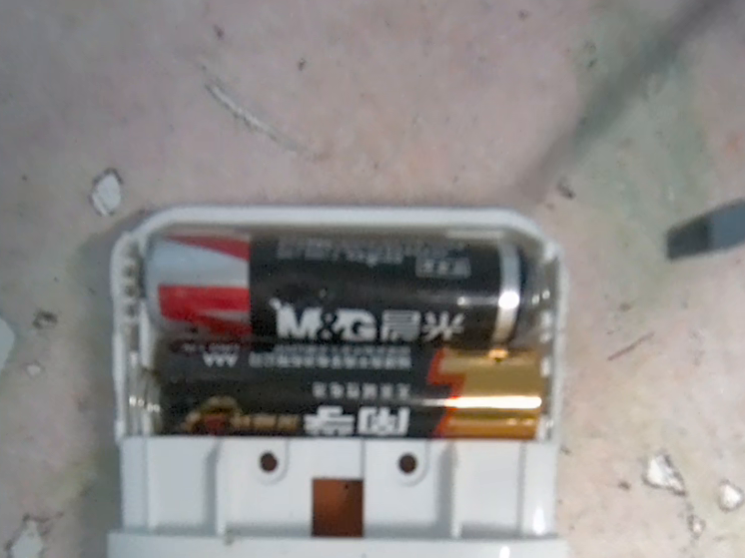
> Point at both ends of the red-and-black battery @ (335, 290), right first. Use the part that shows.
(525, 300) and (144, 281)
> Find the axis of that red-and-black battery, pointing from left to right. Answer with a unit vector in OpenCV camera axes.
[1.00, 0.06, 0.08]
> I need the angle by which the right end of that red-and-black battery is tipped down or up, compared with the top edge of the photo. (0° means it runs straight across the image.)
3° down.
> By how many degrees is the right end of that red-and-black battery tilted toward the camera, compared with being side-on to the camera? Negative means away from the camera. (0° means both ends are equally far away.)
-2
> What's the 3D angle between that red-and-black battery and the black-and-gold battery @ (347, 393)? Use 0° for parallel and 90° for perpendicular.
1°.
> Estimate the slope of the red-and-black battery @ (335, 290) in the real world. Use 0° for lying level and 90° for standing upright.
1°.
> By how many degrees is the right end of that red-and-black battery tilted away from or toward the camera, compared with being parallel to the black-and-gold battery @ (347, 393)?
1° toward the camera.
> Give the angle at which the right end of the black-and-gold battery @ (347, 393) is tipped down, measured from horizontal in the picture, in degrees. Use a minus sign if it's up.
1
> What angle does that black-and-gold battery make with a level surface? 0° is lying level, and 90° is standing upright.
1°.
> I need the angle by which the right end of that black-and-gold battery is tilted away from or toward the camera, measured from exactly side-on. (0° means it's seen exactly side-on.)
4° away from the camera.
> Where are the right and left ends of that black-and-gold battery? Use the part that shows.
(547, 398) and (150, 388)
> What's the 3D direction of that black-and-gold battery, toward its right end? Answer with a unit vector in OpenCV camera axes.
[1.00, 0.04, 0.09]
